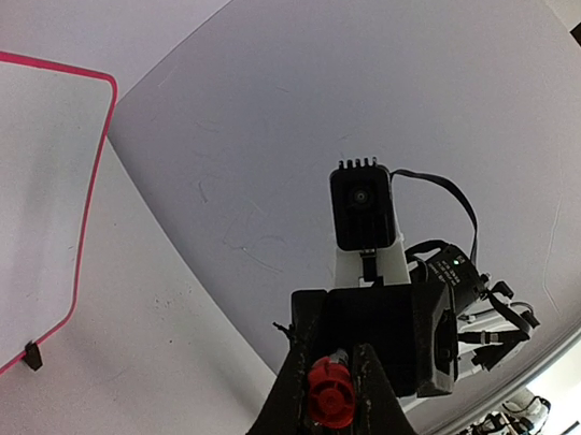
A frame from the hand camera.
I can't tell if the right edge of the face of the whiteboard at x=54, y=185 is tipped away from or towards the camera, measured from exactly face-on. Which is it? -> Away from the camera.
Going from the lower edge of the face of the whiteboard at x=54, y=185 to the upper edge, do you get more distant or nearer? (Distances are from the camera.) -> Nearer.
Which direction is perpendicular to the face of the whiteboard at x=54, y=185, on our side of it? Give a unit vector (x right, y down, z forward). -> (0.93, 0.37, -0.05)
